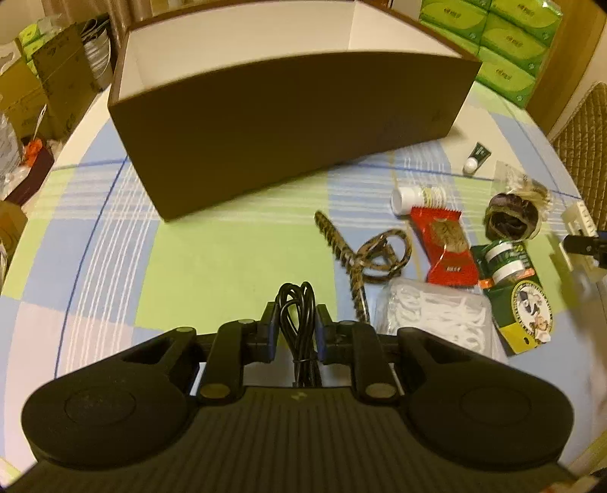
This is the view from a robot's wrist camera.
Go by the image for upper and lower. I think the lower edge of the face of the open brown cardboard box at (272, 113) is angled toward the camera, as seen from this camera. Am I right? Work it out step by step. Normal (right, down, forward): (0.43, 0.80, -0.40)
Result: no
